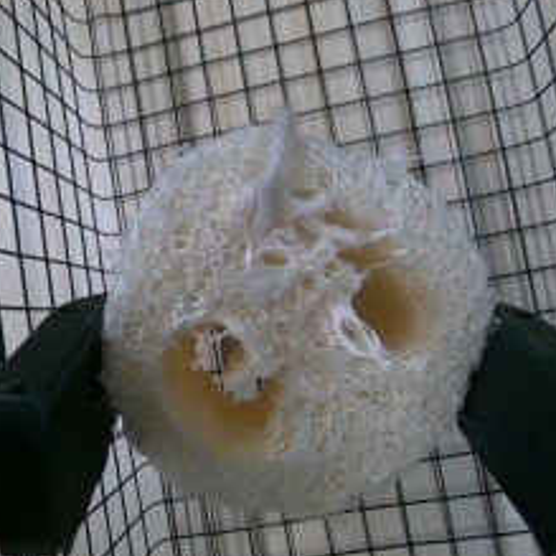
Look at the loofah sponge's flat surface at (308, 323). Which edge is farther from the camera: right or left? the right edge
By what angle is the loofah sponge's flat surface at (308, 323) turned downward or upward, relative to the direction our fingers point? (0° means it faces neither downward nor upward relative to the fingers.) 18 degrees upward
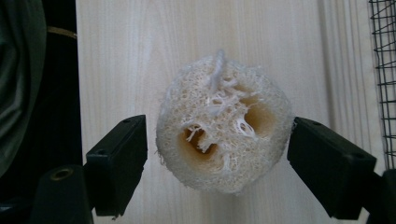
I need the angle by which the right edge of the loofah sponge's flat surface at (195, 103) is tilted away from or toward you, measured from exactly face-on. 1 degree away from me
